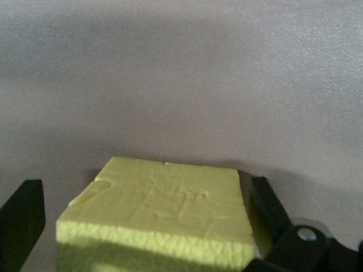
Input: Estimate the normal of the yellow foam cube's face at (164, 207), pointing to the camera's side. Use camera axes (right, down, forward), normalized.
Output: x=0.08, y=-0.96, z=-0.26
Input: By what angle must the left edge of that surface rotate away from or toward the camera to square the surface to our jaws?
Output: turn it 5° away from the camera
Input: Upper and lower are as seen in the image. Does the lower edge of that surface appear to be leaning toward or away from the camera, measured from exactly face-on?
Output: toward
